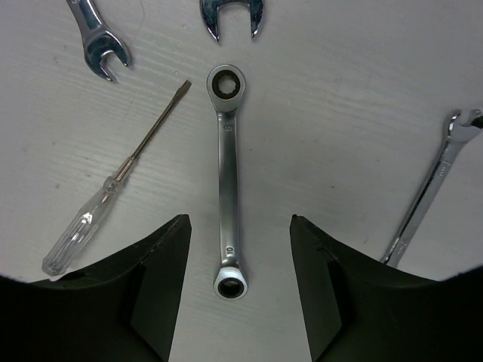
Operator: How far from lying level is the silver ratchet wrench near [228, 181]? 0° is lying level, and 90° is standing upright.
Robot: 0 deg.
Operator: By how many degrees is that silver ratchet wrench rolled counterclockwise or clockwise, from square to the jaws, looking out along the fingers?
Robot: 0 deg.
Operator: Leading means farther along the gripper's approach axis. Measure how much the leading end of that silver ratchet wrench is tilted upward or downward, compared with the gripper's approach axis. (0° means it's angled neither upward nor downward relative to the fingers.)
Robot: Up by 61 deg.
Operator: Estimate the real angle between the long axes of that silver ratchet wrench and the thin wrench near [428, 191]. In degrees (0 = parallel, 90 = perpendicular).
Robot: 16 deg.
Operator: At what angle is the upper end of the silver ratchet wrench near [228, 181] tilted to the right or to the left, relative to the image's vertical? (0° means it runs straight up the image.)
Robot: Left by 1 deg.
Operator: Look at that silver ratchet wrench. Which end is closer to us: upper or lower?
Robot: Upper.
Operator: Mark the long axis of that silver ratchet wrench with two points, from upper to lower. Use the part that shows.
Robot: [225, 64] and [231, 299]
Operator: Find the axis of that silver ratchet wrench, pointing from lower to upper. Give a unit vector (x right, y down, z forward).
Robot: x=-0.01, y=-0.94, z=-0.35
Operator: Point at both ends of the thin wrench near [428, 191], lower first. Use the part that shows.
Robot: [388, 265] and [472, 107]
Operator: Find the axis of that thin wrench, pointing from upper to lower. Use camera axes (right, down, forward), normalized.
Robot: x=-0.27, y=0.90, z=0.33
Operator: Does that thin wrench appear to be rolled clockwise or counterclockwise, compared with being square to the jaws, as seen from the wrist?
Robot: CW.
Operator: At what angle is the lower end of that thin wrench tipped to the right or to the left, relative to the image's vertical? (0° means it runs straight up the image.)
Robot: Left by 28 deg.
